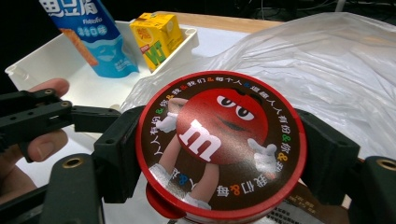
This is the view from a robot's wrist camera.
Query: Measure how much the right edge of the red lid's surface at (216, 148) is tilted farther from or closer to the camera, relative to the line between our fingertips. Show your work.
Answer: Normal (right, down, forward): (-0.01, -0.58, -0.82)
Line between the fingertips: (1.00, 0.01, 0.01)
Result: closer to the camera by 1 degree
